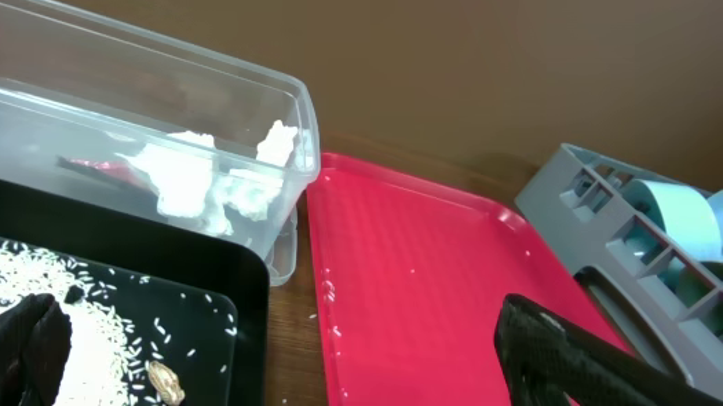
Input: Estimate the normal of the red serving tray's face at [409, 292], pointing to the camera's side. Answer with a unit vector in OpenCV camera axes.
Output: x=0.40, y=-0.77, z=-0.49
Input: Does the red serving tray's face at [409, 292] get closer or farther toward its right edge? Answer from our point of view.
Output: Farther
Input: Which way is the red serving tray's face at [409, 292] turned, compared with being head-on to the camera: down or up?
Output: Up
